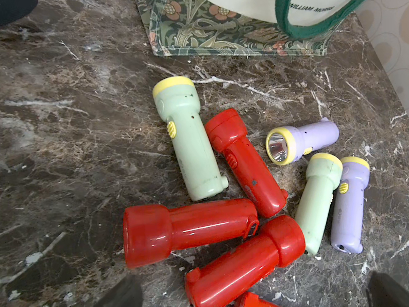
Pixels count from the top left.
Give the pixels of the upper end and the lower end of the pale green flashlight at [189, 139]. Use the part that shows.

[171, 77] and [206, 198]

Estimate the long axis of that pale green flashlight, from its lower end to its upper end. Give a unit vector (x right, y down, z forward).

(-0.29, -0.94, 0.18)

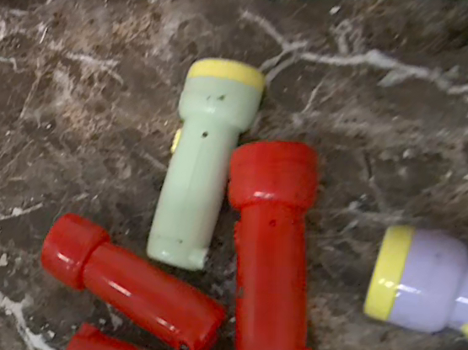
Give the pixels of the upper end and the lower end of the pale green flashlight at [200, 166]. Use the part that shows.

[233, 61] and [169, 264]

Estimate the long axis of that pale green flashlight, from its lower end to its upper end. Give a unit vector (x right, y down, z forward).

(0.28, -0.95, 0.12)

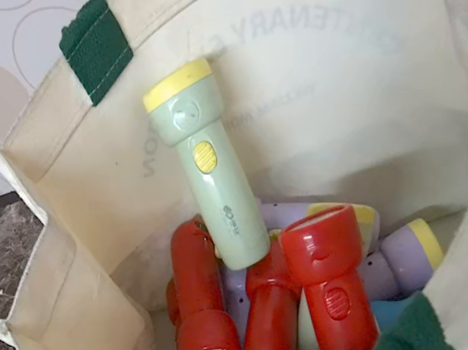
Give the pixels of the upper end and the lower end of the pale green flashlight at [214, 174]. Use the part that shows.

[173, 72] and [250, 265]

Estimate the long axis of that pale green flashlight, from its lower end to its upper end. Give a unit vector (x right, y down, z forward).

(-0.41, -0.90, -0.11)

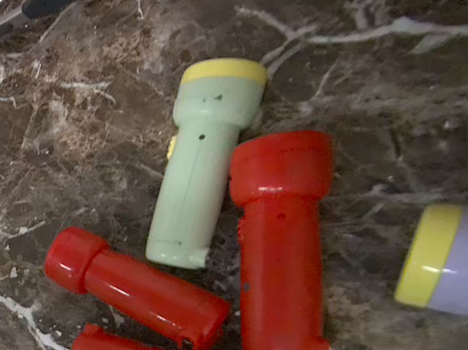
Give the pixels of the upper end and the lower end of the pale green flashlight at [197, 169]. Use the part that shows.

[224, 58] and [173, 266]

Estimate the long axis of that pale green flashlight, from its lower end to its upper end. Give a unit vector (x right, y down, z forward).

(0.16, -0.98, 0.13)

